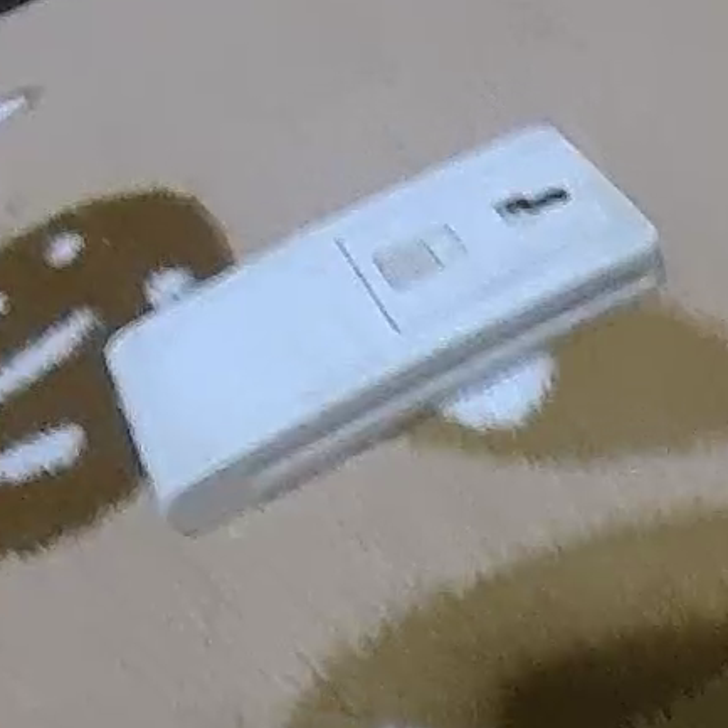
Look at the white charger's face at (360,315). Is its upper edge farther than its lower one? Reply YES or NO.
YES
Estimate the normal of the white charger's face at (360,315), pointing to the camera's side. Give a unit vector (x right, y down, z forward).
(-0.28, -0.61, -0.74)
